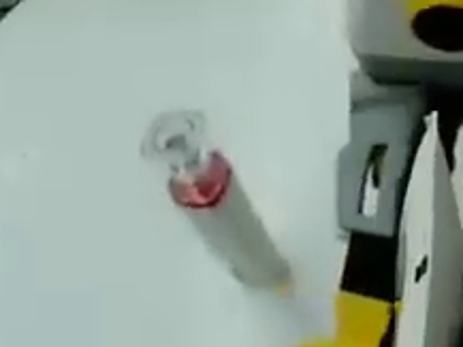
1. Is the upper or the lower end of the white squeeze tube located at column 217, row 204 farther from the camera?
lower
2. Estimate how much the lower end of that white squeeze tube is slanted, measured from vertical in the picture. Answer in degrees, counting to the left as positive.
-33
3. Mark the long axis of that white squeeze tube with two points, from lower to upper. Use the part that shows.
column 278, row 290 and column 163, row 114
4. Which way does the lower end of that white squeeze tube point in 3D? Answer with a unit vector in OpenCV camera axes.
x=0.38, y=0.67, z=0.64
